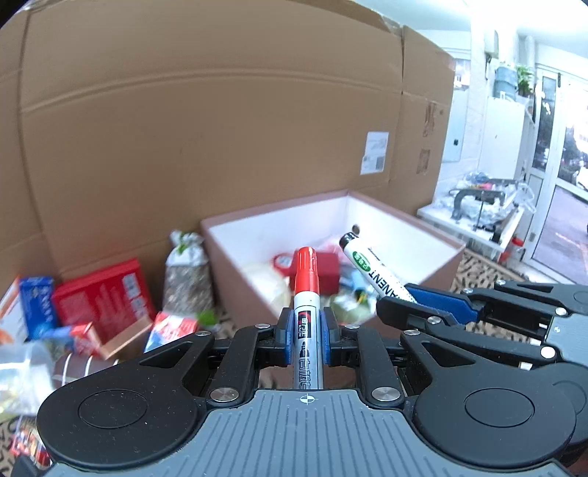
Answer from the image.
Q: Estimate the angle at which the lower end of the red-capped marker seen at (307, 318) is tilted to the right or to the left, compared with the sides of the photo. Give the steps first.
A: Ends: lower (308, 389); upper (306, 247)
Result: right by 1°
